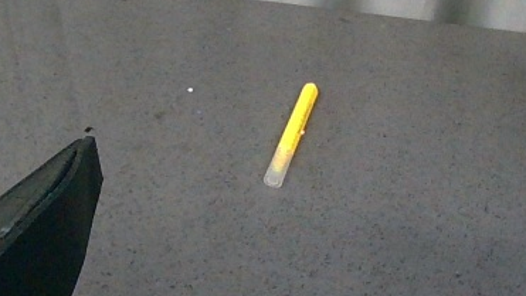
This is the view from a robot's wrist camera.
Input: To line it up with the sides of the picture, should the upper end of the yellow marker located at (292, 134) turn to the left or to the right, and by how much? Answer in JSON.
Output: {"turn": "left", "degrees": 22}
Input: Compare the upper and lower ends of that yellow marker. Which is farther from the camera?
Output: the upper end
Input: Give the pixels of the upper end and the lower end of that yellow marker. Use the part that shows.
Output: (313, 83) and (270, 186)
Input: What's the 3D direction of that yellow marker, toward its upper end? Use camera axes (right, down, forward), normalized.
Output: (0.31, -0.67, 0.67)
